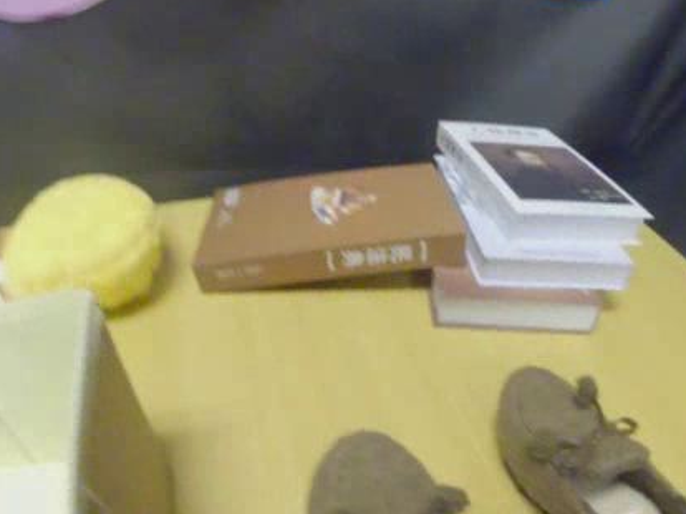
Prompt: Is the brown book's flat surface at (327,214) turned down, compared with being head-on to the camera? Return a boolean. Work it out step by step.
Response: Normal (right, down, forward): [-0.10, -0.83, -0.55]
Result: false

